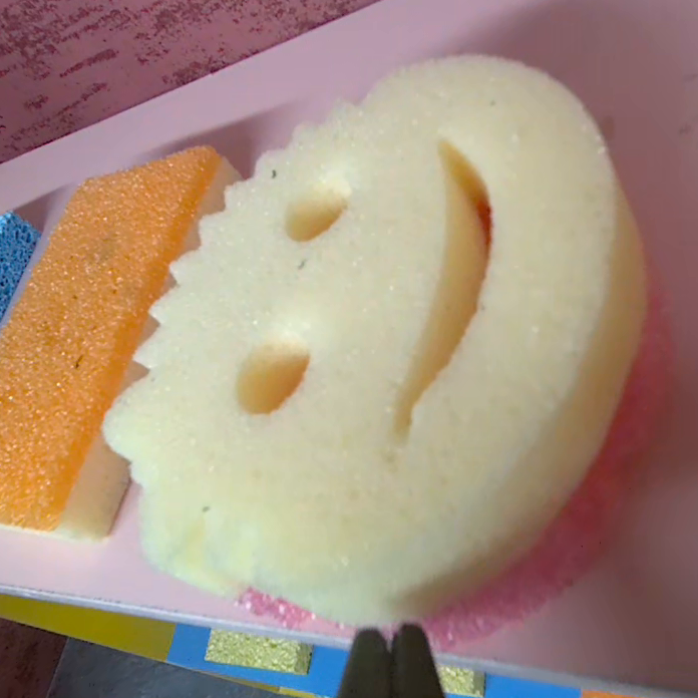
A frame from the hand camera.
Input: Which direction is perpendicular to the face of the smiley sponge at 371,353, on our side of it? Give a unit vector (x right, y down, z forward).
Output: (-0.53, -0.47, -0.70)
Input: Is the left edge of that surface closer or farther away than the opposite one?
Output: Farther away.
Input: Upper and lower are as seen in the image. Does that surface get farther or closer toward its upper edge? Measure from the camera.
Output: Farther.
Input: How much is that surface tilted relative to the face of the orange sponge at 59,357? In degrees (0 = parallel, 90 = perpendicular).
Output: 0°.
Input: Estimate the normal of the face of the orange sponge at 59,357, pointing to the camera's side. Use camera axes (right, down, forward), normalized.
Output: (-0.53, -0.47, -0.71)
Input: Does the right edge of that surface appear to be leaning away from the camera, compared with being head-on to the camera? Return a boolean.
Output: False
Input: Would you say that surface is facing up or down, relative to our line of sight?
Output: Up.
